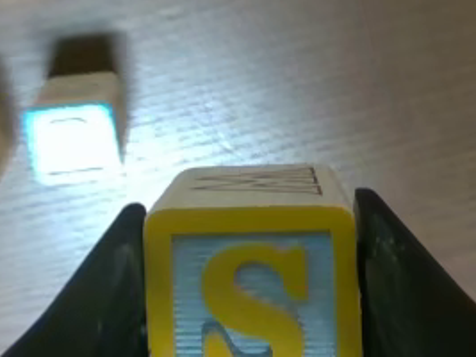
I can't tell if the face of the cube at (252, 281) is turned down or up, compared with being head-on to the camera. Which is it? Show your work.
Normal (right, down, forward): (-0.01, 0.20, -0.98)
Result: Down
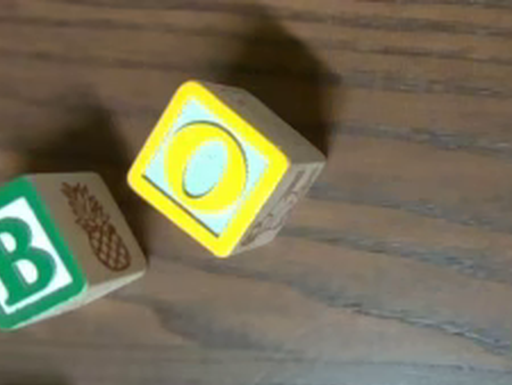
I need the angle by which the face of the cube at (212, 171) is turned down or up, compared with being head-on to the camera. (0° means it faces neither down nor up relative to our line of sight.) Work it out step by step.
Normal (right, down, forward): (-0.36, 0.05, -0.93)
Result: Down by 2°
